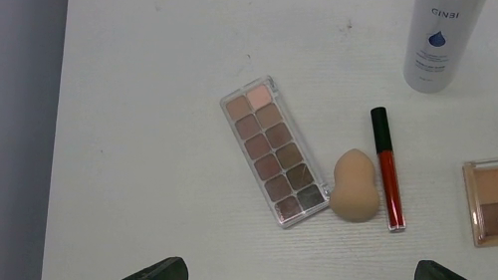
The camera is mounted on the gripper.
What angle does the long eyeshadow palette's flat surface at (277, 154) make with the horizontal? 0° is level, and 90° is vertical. 1°
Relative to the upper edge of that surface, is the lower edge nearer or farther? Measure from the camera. nearer
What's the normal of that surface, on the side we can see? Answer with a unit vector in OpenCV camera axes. [-0.30, -0.34, -0.89]
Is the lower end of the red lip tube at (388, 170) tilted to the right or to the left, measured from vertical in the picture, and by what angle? 10° right
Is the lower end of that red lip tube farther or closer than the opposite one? closer
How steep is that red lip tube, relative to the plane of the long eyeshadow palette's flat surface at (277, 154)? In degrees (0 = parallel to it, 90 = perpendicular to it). 2°
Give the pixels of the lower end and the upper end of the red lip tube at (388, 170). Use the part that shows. (398, 231) and (377, 107)
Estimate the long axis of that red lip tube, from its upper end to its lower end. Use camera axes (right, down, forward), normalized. [0.10, 0.93, -0.35]
